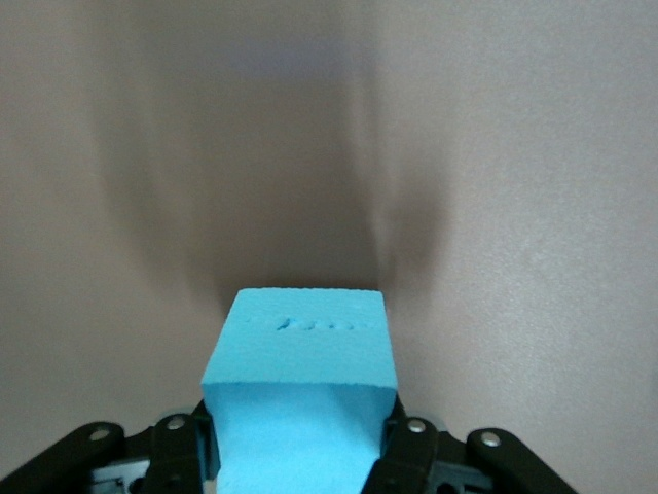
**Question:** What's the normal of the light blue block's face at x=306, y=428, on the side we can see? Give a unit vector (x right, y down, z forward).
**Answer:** x=-0.02, y=0.31, z=-0.95

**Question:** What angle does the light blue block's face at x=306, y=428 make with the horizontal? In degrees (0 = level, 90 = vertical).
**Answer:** 10°

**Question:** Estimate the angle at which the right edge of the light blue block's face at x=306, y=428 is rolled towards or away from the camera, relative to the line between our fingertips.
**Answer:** 1° towards the camera

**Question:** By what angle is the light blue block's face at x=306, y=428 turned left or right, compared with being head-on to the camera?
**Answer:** 5° left

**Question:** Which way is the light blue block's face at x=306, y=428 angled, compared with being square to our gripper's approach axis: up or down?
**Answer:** down

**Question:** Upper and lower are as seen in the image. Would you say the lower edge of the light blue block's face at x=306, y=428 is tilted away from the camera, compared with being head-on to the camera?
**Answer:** yes

